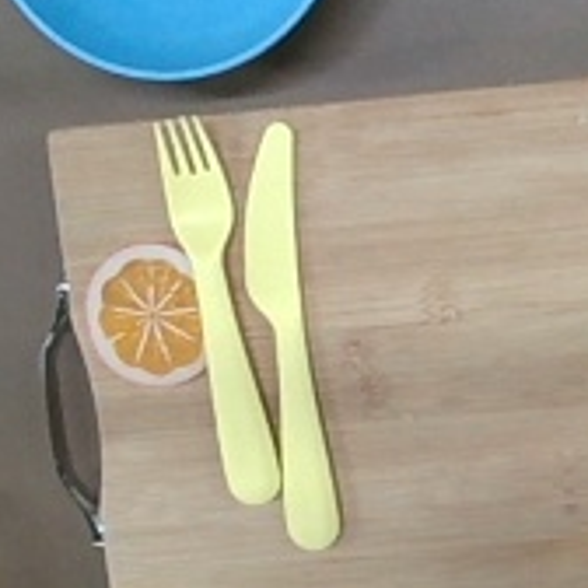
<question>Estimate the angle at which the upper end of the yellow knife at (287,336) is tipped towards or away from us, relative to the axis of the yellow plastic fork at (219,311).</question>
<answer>0°</answer>
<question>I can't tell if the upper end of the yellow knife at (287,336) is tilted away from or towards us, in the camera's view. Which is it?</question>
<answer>towards us</answer>
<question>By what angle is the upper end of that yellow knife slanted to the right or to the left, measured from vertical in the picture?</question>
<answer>9° to the left</answer>
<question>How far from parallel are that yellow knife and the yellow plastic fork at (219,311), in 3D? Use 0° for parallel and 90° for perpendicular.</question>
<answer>2°</answer>
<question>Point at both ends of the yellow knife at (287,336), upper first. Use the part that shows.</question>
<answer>(255,125) and (319,549)</answer>
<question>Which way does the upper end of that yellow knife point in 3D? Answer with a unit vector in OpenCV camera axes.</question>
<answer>(-0.15, -0.98, -0.13)</answer>
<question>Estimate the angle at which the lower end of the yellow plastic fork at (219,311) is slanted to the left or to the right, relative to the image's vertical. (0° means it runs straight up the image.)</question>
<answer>11° to the right</answer>
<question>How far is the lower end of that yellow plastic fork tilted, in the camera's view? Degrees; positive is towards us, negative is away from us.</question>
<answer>-7</answer>
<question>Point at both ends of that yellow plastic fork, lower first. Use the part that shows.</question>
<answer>(256,504) and (182,117)</answer>
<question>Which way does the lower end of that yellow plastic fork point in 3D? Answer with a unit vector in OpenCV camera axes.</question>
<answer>(0.18, 0.98, 0.12)</answer>
